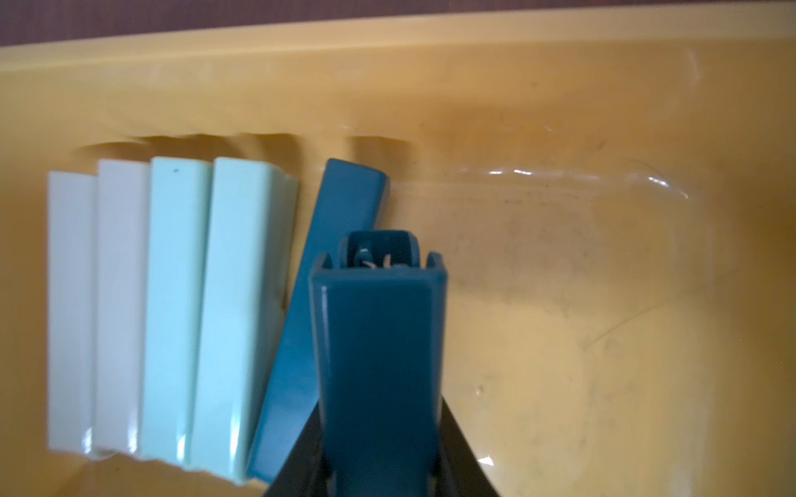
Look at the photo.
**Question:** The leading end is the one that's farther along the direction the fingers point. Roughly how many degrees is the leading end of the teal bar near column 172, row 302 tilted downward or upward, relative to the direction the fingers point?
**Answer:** up by 66 deg

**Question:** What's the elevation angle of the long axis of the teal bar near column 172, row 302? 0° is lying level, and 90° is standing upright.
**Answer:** 0 deg

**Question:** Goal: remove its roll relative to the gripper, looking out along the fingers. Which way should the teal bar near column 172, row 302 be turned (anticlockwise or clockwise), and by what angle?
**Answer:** turn it anticlockwise by 6 deg

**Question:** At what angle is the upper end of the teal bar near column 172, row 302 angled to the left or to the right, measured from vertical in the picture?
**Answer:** right by 3 deg

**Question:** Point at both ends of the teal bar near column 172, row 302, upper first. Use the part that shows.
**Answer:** column 181, row 157 and column 163, row 472

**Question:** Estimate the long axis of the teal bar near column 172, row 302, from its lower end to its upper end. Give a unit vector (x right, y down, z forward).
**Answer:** [0.10, -0.99, -0.06]

